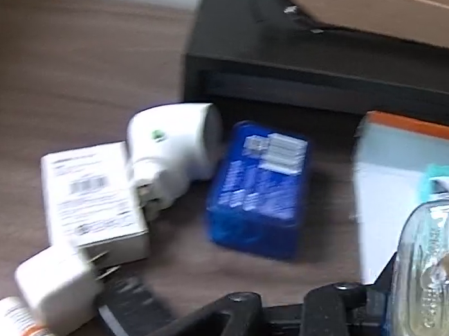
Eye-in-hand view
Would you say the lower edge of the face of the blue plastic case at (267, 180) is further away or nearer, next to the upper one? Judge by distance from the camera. nearer
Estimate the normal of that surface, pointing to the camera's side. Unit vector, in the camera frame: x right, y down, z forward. [0.09, -0.71, -0.70]
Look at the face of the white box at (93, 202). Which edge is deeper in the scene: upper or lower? the upper edge
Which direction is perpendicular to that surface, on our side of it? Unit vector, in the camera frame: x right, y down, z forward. [0.08, -0.70, -0.71]
